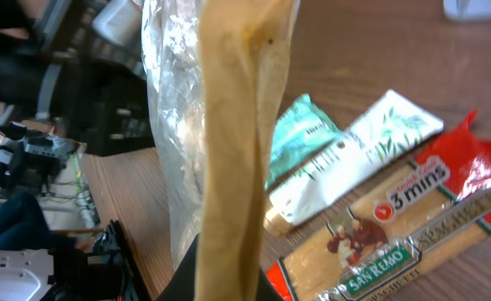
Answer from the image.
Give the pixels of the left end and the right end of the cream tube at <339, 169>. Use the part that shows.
<269, 224> and <422, 103>
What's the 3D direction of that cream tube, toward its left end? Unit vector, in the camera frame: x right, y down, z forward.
x=-0.73, y=0.65, z=0.19
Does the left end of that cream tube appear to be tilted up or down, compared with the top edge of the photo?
Down.
